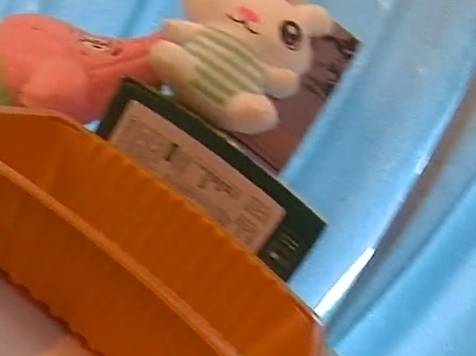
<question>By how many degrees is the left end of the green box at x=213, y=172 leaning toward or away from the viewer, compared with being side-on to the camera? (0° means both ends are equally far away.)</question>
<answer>away from the viewer by 3 deg</answer>
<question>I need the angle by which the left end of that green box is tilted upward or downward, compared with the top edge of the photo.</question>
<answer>upward by 38 deg</answer>
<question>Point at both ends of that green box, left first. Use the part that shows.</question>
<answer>x=111, y=100 and x=307, y=254</answer>
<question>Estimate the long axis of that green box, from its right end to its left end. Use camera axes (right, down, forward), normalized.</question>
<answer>[-0.80, -0.60, 0.01]</answer>
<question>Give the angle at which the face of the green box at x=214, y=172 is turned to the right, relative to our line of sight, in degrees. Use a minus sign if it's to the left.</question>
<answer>-3</answer>
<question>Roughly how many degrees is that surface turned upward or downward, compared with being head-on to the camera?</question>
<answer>upward by 1 deg</answer>
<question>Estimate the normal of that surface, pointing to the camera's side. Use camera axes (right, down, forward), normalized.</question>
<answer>[-0.01, -0.01, -1.00]</answer>
